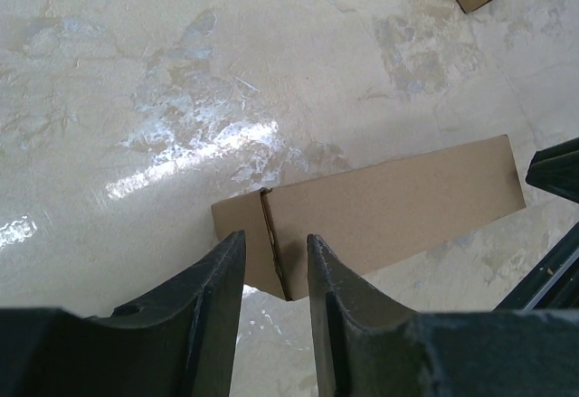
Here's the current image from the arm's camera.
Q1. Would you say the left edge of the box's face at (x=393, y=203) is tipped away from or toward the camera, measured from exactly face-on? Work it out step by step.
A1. Normal (right, down, forward): x=0.41, y=-0.11, z=-0.90
Result: toward the camera

